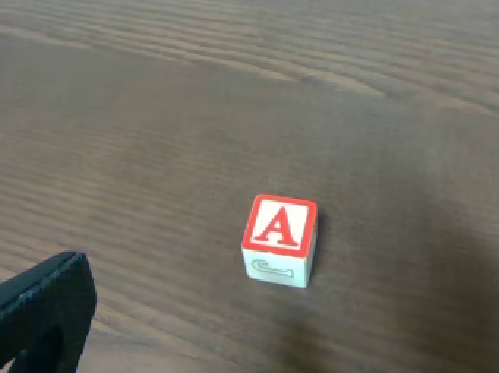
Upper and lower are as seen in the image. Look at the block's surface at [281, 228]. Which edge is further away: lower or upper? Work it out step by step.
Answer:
Normal (right, down, forward): (-0.14, -0.56, -0.81)
Result: Upper.
